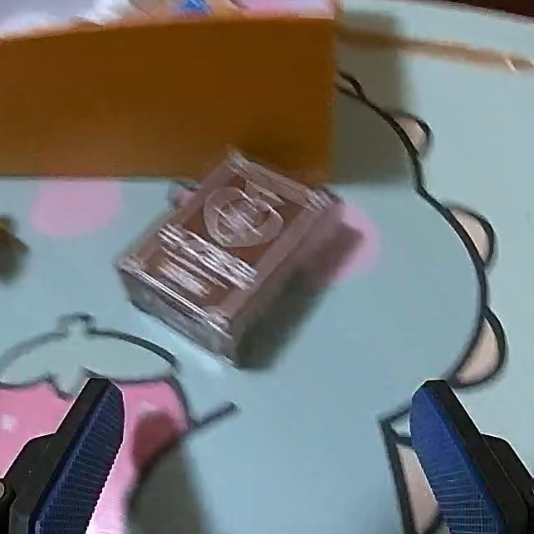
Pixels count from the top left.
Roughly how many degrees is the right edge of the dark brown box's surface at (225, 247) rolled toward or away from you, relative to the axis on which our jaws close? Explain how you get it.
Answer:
Normal (right, down, forward): x=-0.06, y=-0.56, z=-0.83
Line between the fingertips: x=1.00, y=0.00, z=0.01
Result: toward me by 4 degrees
